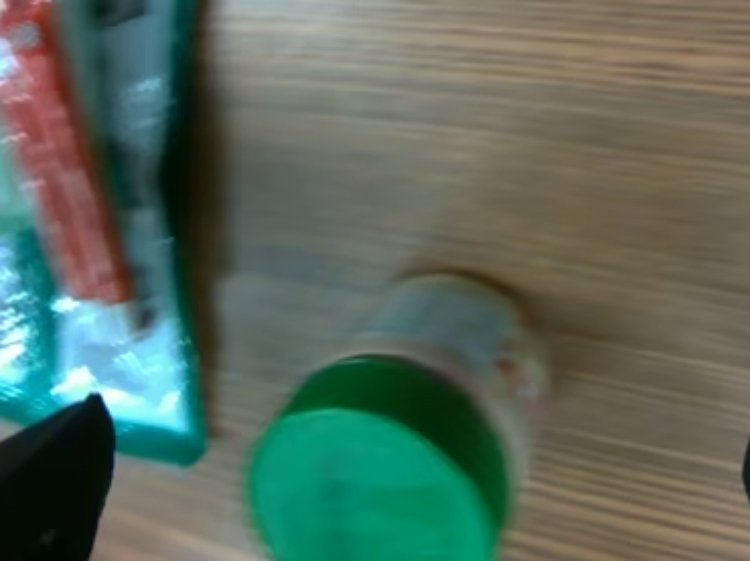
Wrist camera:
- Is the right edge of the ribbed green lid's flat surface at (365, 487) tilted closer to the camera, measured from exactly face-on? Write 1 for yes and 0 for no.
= 1
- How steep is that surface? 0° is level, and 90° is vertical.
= 1 degree
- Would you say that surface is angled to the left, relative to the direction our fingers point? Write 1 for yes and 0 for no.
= 1
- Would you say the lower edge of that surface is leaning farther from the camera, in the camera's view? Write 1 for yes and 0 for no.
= 1
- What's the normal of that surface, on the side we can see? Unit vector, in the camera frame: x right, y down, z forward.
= x=-0.37, y=0.39, z=-0.84
